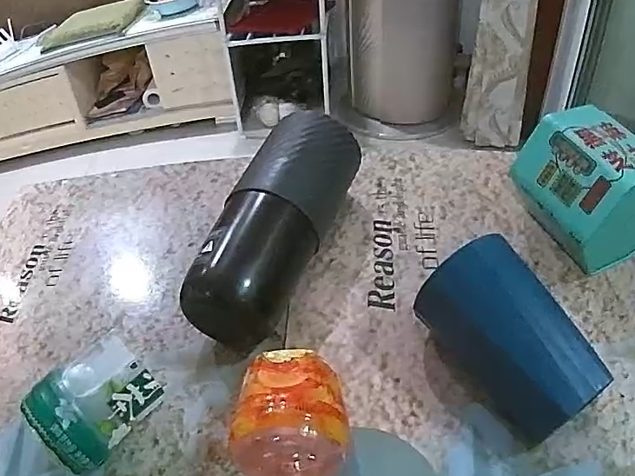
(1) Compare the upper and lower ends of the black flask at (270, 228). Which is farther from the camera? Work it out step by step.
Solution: Ends: upper (334, 117); lower (212, 342)
Axis, lower to upper (right, down, forward): (0.36, -0.76, 0.53)
Result: upper
